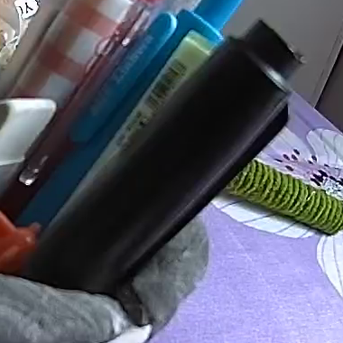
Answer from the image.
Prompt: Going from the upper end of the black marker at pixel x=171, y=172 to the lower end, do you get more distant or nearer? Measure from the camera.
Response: More distant

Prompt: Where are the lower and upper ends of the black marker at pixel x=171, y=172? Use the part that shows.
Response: x=49, y=298 and x=285, y=42

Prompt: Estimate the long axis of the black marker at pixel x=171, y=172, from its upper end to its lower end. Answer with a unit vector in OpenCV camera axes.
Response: x=-0.68, y=0.72, z=0.16

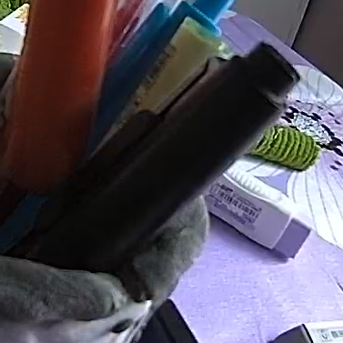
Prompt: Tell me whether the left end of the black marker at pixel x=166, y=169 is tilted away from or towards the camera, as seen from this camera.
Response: Away

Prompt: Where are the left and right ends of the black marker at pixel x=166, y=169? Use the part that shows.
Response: x=46, y=280 and x=281, y=54

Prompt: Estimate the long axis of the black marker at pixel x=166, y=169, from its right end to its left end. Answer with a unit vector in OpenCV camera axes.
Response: x=-0.72, y=0.67, z=0.18

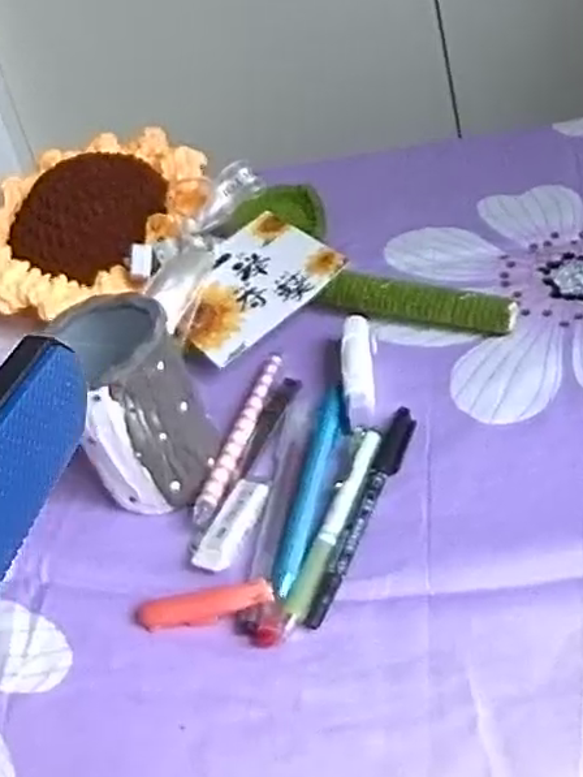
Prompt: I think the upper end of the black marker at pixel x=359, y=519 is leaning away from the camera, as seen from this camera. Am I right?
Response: Yes

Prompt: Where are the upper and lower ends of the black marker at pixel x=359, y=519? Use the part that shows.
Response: x=408, y=409 and x=308, y=628

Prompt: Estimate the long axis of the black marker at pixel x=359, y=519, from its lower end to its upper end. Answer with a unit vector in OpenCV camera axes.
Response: x=0.41, y=-0.69, z=0.59

